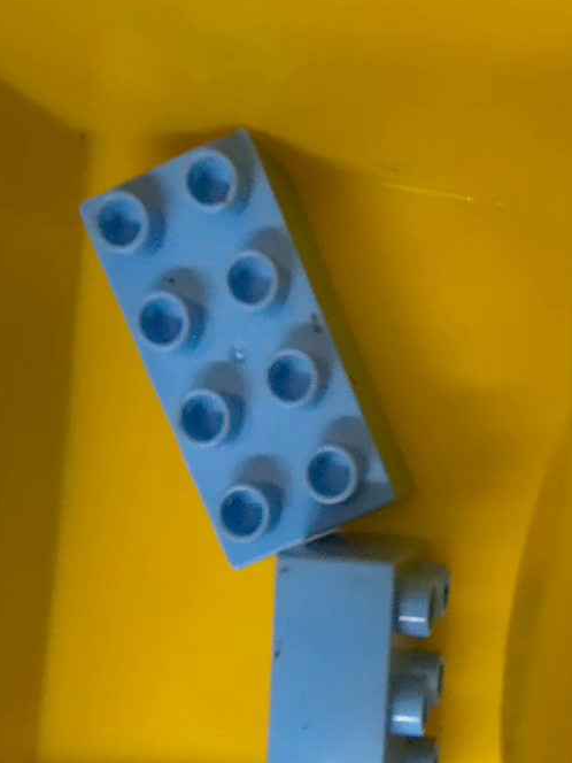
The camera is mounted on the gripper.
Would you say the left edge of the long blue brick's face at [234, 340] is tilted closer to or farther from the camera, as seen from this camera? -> Farther
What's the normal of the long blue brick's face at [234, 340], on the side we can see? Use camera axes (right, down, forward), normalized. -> (-0.33, -0.03, -0.94)
